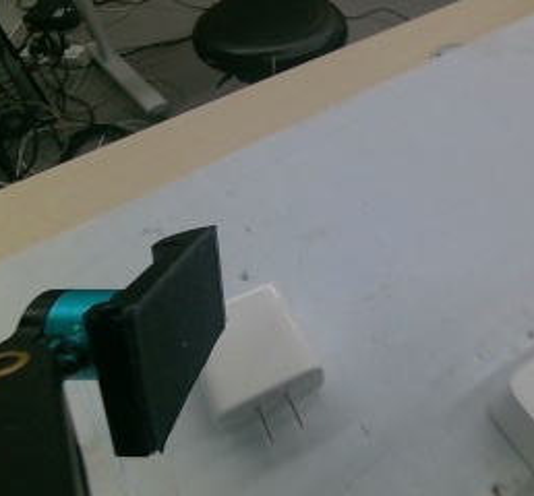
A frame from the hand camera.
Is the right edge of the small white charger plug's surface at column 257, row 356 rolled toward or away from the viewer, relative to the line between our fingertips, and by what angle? away from the viewer by 3 deg
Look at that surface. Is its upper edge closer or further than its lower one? further
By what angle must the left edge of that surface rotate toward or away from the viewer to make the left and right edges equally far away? turn it toward the viewer by 7 deg
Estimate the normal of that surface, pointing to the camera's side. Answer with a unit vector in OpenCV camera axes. x=-0.09, y=-0.63, z=-0.77
